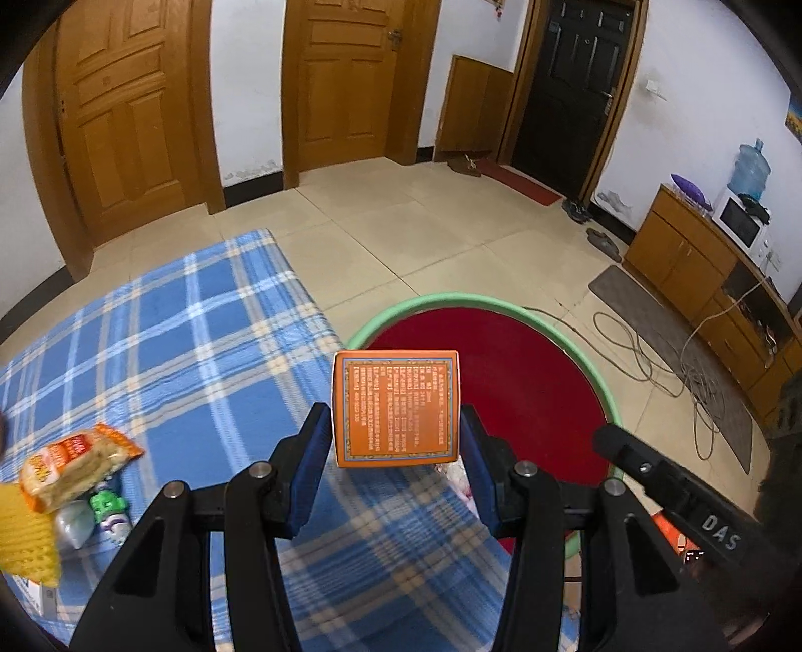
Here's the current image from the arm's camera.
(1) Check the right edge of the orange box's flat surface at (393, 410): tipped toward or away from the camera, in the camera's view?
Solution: Away
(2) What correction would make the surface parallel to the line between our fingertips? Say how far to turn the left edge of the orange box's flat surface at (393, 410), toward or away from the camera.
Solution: Turn it 8° away from the camera
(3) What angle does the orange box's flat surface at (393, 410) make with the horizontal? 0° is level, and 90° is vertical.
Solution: 31°
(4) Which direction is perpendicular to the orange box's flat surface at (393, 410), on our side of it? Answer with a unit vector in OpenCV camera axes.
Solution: [0.17, -0.17, -0.97]
